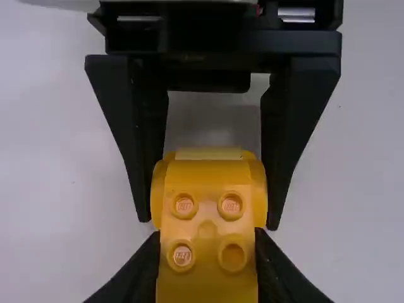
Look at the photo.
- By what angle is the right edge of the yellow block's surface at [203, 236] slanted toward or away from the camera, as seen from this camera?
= 0 degrees
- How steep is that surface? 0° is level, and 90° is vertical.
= 2 degrees
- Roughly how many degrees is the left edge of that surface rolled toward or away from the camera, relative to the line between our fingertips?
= 1 degree toward the camera
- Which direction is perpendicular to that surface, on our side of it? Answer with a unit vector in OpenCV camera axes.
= [-0.01, -0.43, -0.90]
